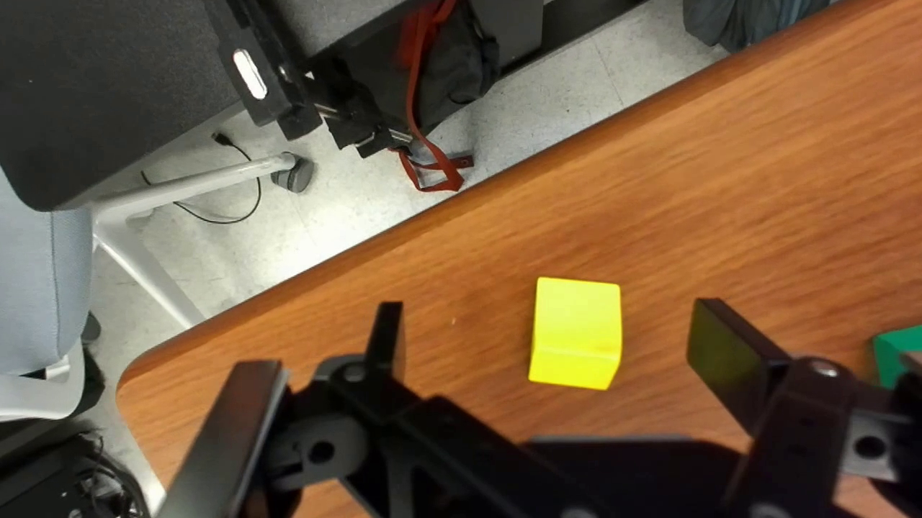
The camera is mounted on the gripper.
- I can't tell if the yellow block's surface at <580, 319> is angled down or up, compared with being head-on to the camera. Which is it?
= up
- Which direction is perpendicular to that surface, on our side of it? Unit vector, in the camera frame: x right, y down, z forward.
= [-0.11, -0.50, -0.86]
